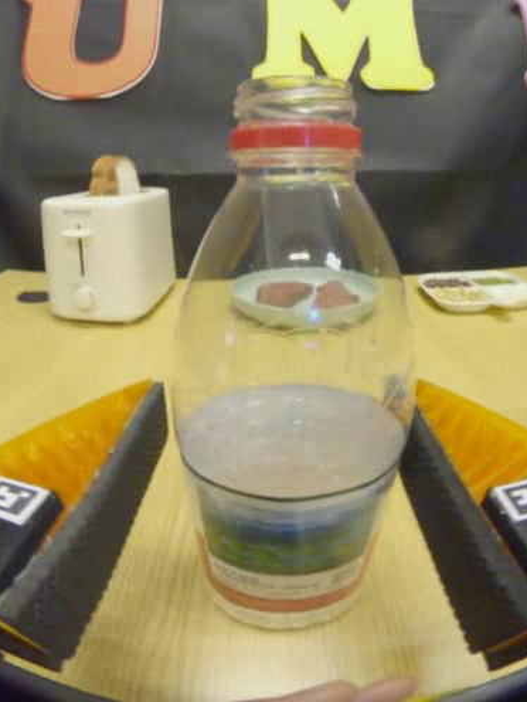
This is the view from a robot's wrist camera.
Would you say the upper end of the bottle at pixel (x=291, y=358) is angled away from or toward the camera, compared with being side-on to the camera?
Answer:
toward the camera
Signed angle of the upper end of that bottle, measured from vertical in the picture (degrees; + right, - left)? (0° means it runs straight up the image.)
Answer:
3
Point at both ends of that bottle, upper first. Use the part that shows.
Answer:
(x=302, y=76) and (x=272, y=627)
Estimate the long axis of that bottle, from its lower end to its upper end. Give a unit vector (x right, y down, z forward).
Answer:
(0.04, -0.98, -0.21)
